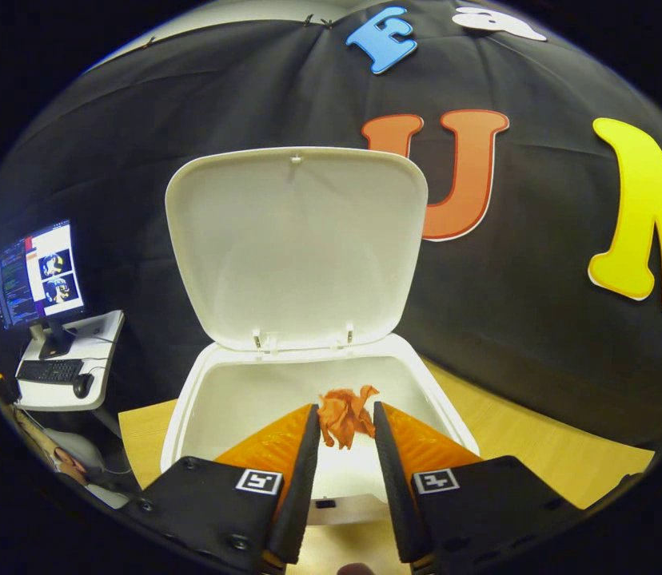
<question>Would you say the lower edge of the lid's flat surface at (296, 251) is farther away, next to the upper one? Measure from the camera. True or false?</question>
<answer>True.</answer>
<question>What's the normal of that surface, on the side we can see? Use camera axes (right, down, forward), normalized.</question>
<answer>[0.13, 0.50, -0.86]</answer>
